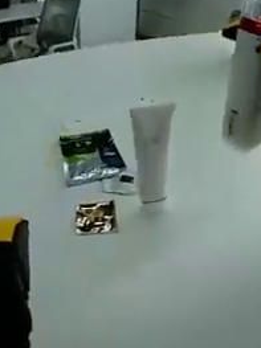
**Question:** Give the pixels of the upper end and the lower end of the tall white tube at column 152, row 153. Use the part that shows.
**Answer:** column 152, row 103 and column 152, row 203

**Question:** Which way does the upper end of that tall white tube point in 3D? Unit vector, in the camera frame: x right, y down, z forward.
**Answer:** [-0.05, -0.77, -0.63]

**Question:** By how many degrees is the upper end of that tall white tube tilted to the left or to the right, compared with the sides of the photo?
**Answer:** 0°

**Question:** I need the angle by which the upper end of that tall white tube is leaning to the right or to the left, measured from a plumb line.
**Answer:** to the left by 1°

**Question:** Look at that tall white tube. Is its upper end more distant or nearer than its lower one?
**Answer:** nearer

